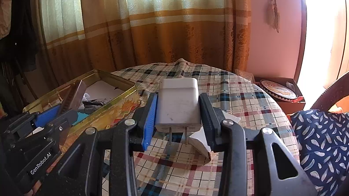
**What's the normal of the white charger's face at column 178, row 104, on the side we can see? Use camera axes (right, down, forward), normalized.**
(-0.04, -0.54, -0.84)

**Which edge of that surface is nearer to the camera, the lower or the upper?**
Lower.

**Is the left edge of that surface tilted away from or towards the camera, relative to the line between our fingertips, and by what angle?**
Away by 1°.

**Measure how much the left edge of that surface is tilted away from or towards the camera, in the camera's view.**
Away by 1°.

